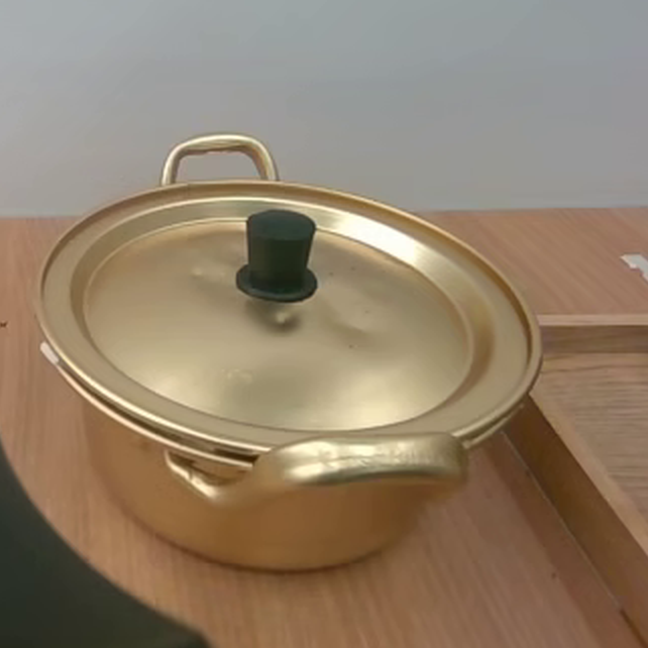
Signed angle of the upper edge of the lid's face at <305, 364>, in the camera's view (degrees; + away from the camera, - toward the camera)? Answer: 53
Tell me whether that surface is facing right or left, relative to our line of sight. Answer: right
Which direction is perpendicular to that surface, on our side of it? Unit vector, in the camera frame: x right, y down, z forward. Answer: [0.13, -0.82, -0.56]
